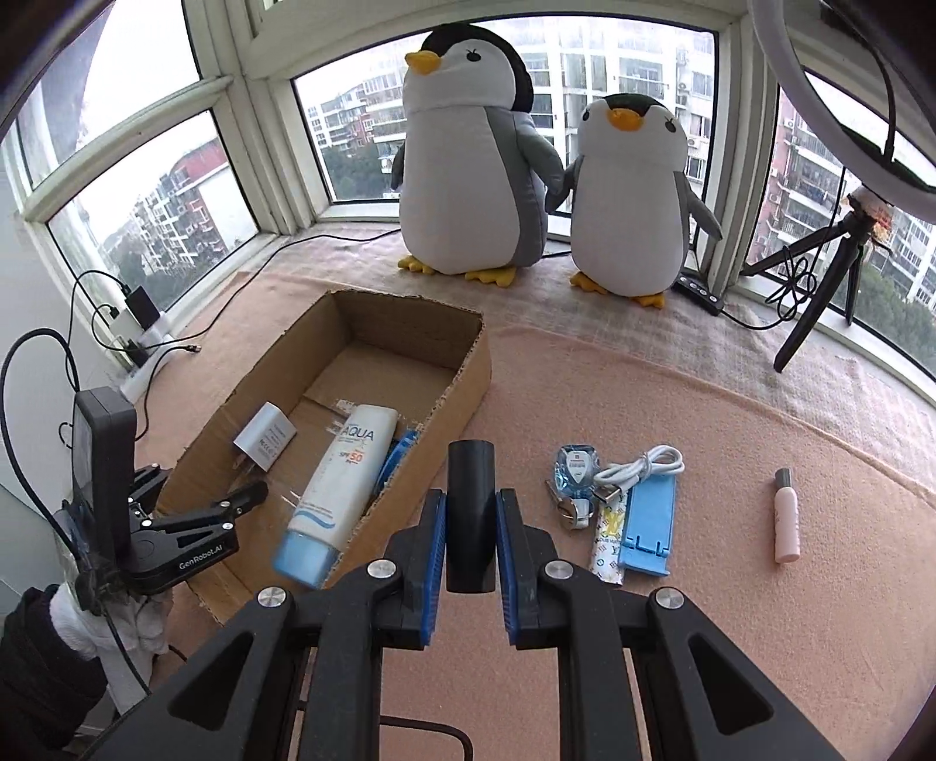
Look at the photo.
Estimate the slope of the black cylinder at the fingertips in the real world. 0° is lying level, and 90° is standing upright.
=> 19 degrees.
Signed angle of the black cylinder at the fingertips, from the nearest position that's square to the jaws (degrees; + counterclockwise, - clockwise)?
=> -2
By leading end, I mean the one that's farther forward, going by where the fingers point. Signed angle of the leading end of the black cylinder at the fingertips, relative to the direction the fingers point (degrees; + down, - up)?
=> -58
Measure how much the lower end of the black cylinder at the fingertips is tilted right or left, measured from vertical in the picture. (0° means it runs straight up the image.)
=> 2 degrees left.
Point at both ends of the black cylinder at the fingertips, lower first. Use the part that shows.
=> (468,593) and (473,440)
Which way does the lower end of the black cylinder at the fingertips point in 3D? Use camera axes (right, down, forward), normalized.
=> [-0.04, 0.93, -0.37]
